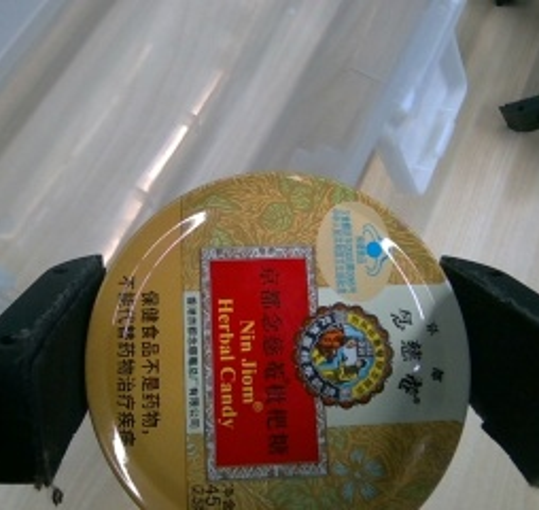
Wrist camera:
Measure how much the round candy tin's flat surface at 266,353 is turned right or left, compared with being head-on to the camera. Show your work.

Normal (right, down, forward): x=0.11, y=-0.16, z=-0.98
Result: 6 degrees right

